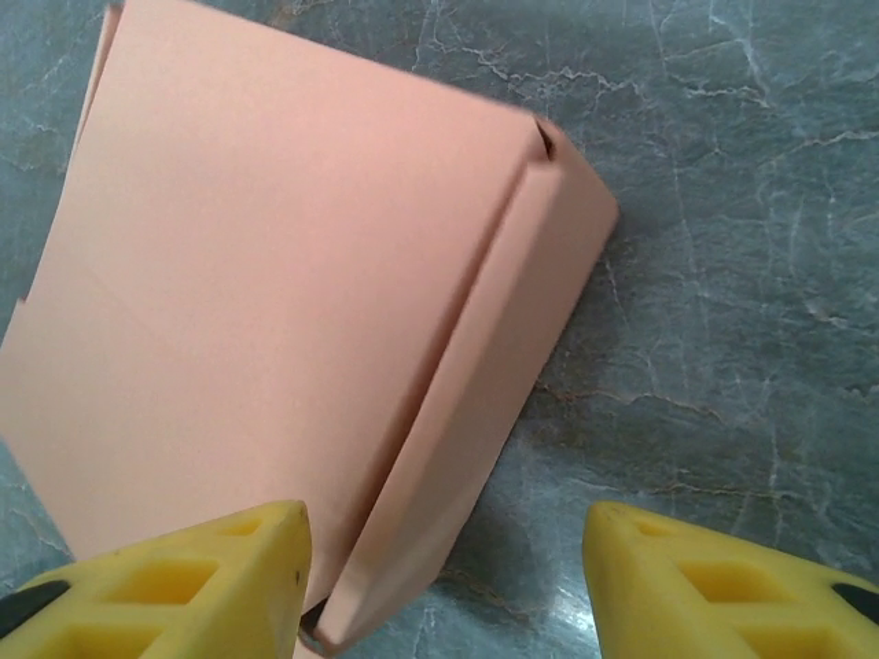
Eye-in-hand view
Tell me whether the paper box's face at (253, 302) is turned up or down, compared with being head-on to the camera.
up
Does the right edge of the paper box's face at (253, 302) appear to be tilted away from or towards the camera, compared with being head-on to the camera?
towards
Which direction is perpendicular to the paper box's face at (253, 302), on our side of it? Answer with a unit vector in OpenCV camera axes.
[-0.52, -0.09, -0.85]
